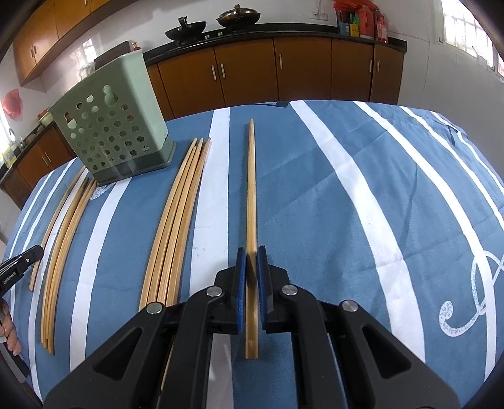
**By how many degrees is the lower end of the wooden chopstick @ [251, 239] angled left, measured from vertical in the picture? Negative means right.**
0

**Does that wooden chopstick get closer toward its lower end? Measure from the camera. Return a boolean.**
true

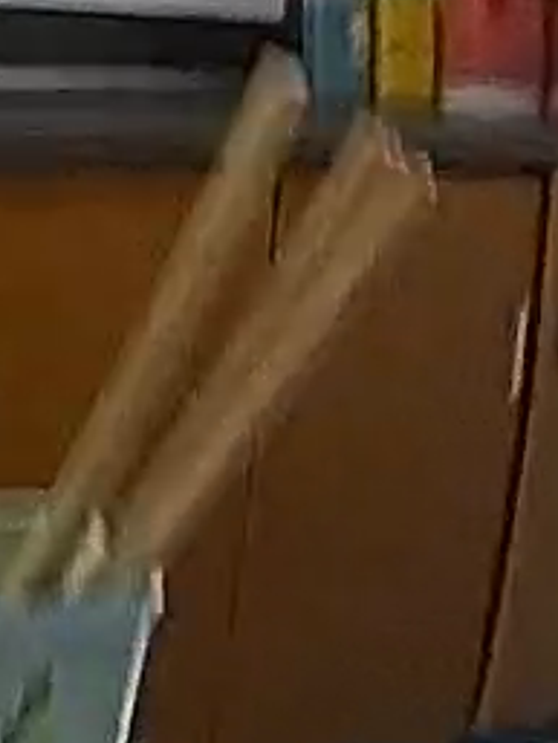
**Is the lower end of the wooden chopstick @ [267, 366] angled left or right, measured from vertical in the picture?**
left

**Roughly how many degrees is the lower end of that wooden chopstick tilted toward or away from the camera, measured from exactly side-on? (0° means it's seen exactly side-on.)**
7 degrees away

